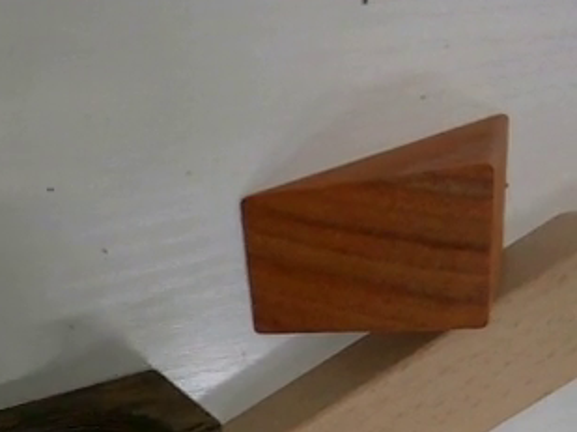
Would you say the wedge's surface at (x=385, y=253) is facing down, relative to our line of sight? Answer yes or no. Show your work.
Normal (right, down, forward): (-0.20, 0.28, -0.94)
Result: yes

